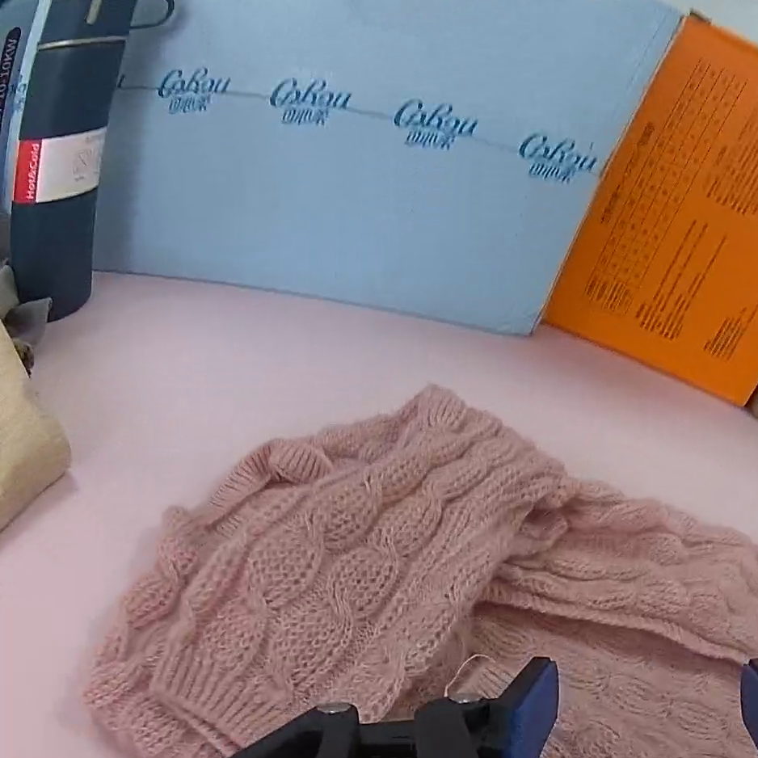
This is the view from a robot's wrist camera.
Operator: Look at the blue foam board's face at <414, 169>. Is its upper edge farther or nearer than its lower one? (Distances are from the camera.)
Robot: nearer
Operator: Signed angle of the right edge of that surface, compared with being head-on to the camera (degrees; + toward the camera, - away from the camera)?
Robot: 2
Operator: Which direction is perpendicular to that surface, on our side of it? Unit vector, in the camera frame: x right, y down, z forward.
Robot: [-0.04, 0.50, -0.86]
